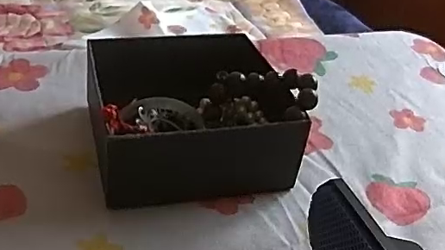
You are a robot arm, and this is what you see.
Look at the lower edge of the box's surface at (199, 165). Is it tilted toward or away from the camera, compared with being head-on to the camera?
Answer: Away.
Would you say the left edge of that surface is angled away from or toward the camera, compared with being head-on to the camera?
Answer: Toward.
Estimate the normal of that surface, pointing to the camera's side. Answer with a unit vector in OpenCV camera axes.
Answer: [0.31, 0.57, -0.77]
